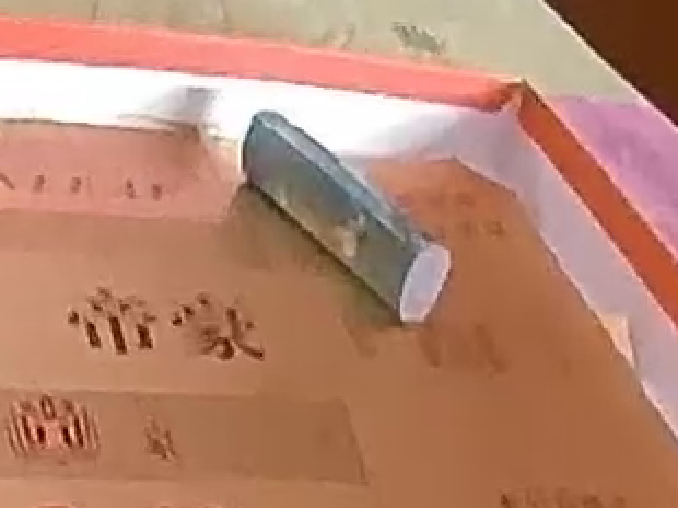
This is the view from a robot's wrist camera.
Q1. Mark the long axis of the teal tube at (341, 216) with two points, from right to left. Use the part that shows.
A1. (440, 305) and (241, 129)

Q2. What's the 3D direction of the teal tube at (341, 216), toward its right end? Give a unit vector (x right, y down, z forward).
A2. [0.57, 0.52, -0.64]

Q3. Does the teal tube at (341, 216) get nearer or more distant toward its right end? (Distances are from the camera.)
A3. Nearer.

